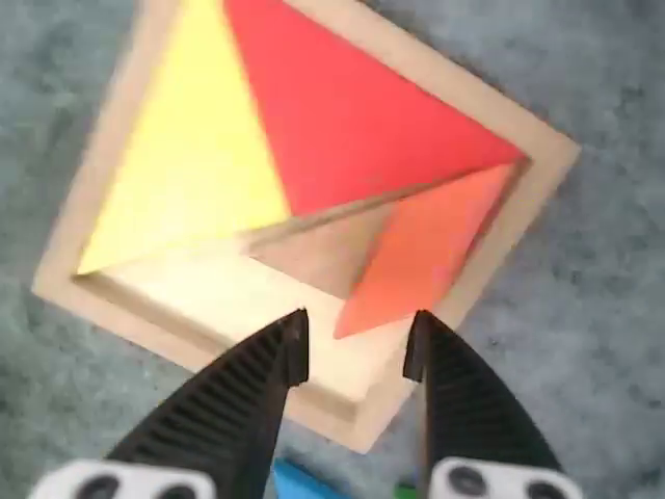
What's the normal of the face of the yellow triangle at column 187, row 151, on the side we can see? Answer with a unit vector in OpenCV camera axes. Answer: [-0.04, 0.28, -0.96]
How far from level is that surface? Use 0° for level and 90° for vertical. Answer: 2 degrees
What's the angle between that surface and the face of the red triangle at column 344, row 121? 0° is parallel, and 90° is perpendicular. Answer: 2 degrees
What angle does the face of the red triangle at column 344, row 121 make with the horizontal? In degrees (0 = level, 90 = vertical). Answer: 3 degrees
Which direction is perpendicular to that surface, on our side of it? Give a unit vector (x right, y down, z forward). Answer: [-0.01, 0.26, -0.97]
